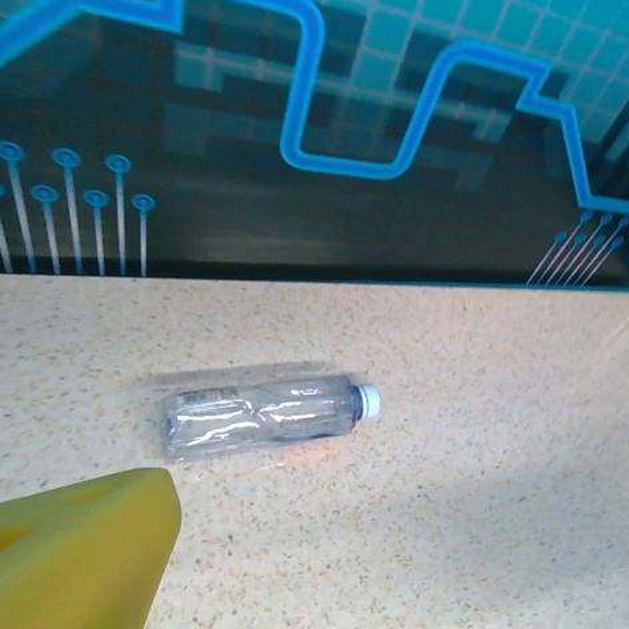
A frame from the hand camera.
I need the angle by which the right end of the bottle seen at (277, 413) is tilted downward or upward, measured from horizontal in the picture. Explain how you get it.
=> Ends: right (379, 397); left (164, 431)
Result: upward by 9 degrees
